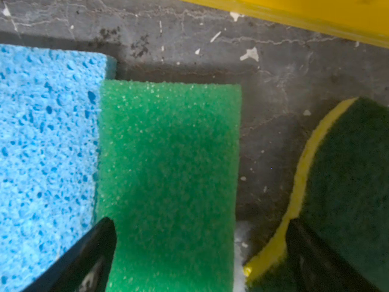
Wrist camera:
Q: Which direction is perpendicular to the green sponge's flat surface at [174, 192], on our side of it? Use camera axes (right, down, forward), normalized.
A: [-0.01, 0.16, -0.99]
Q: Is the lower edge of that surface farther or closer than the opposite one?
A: Farther.
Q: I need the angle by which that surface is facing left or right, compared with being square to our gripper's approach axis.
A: Right by 1 degree.
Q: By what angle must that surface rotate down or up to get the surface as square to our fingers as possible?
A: Turn it down by 27 degrees.
